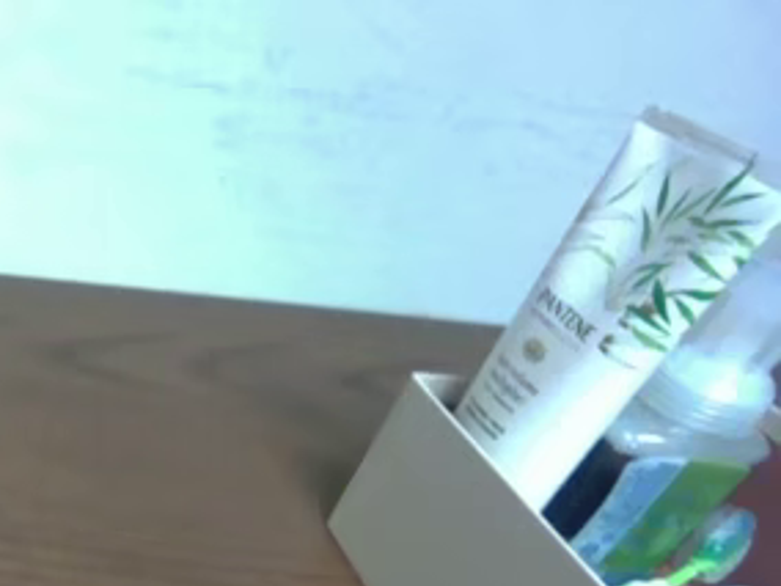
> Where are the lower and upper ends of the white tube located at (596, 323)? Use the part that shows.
(481, 484) and (737, 129)
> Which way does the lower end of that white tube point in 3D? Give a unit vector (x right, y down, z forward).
x=-0.42, y=0.88, z=0.22
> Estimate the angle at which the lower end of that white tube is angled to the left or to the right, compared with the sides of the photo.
Left by 36 deg
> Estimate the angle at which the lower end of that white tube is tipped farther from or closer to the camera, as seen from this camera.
Farther by 11 deg
